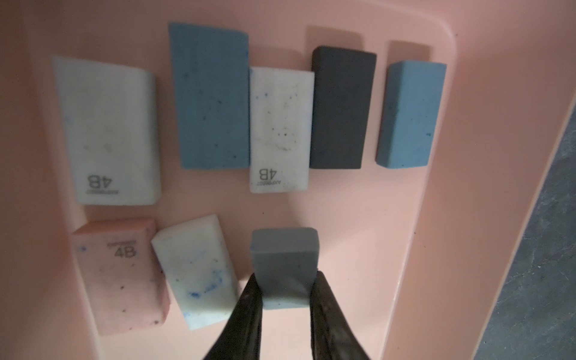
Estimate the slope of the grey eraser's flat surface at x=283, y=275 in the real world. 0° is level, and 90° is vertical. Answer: 13 degrees
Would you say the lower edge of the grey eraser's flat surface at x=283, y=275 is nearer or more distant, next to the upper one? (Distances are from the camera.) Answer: More distant
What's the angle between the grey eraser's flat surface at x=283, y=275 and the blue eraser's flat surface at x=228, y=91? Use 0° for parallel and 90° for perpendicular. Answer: 15 degrees
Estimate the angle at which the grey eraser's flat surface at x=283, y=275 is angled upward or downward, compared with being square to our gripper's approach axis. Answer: 0 degrees
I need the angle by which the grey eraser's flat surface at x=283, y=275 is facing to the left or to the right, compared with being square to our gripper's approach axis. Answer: To the right by 2 degrees
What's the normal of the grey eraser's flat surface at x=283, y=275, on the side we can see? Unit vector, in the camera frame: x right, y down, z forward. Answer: (0.03, 0.48, -0.88)
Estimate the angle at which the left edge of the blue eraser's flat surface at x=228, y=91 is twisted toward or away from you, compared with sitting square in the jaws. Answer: Toward me by 14 degrees
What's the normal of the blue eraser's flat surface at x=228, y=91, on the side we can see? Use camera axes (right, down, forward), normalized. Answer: (0.24, 0.33, -0.91)
